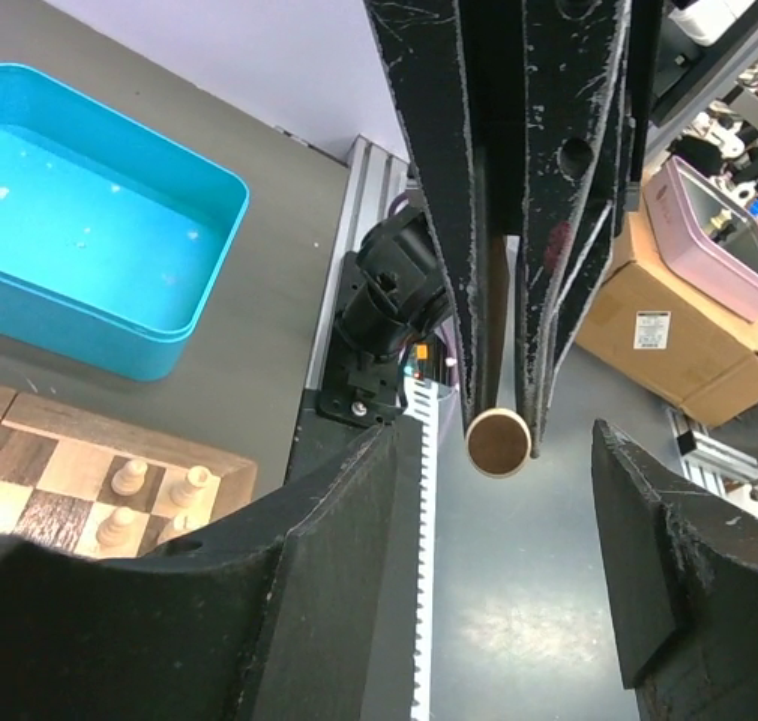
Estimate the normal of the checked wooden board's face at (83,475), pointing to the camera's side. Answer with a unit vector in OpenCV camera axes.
(0.49, -0.52, -0.70)

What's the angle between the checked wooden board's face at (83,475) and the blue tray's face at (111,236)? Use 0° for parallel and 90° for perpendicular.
1°

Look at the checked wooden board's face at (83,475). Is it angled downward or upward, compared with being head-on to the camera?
Up

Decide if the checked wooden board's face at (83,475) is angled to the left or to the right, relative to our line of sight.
Right

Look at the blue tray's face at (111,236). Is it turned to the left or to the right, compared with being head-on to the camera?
Right

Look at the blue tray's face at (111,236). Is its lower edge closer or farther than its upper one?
Closer

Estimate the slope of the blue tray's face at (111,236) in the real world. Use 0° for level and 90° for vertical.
1°

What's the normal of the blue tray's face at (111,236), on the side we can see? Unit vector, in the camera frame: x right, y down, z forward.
(0.48, -0.51, -0.71)

